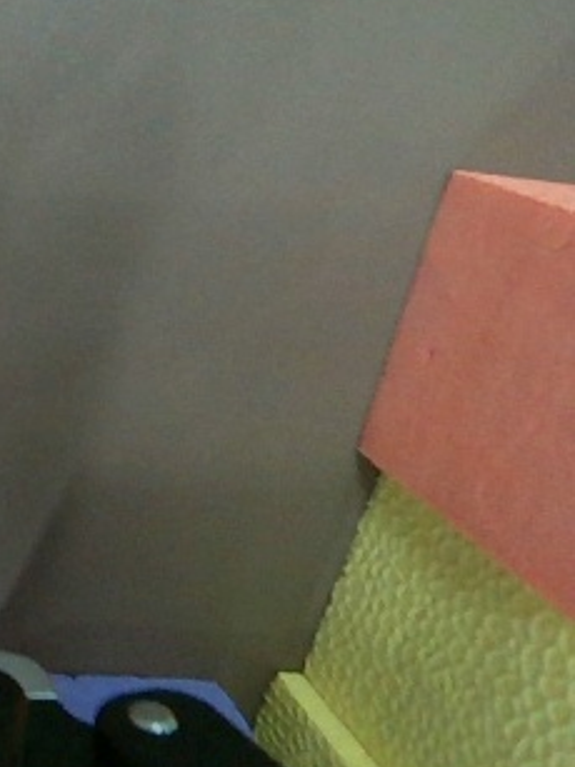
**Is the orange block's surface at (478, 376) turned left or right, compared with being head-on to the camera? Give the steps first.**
Normal (right, down, forward): x=-0.82, y=-0.02, z=-0.58
Result: left

